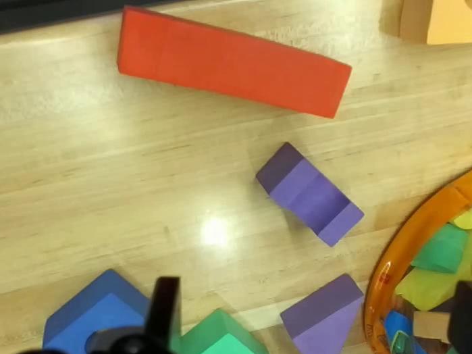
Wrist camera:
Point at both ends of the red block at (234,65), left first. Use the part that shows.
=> (120,38) and (345,92)
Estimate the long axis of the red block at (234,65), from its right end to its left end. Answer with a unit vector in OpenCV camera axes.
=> [-0.94, -0.16, -0.30]
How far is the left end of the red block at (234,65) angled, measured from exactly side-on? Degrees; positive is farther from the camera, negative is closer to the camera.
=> -16
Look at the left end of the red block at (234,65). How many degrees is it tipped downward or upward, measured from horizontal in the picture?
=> 13 deg up.
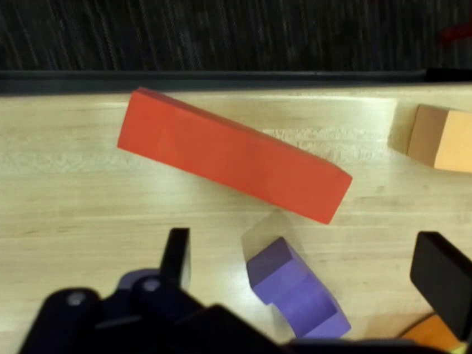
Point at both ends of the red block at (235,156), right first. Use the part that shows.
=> (343,200) and (125,111)
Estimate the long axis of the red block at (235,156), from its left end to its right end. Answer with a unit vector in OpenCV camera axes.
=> [0.91, 0.36, 0.18]
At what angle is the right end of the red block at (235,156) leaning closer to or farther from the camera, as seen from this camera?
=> 10 deg farther.
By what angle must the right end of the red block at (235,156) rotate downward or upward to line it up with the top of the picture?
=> Turn it 22 deg up.
